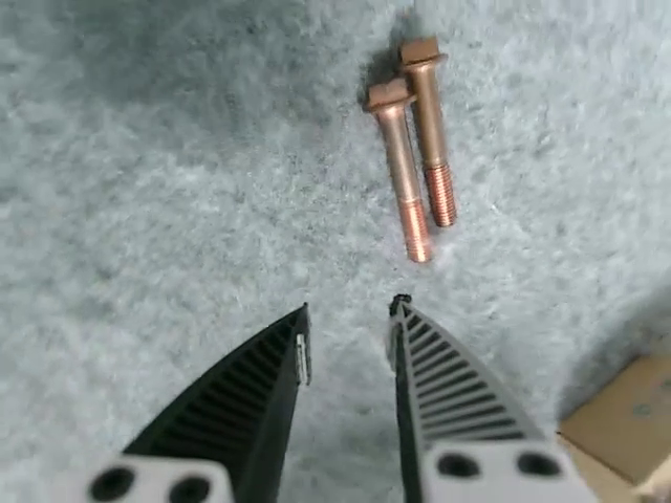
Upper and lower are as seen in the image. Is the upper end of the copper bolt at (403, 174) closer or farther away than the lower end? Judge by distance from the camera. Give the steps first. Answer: Ends: upper (384, 81); lower (421, 262)
Axis, lower to upper (right, down, forward): x=-0.25, y=-0.88, z=-0.40
Result: Closer
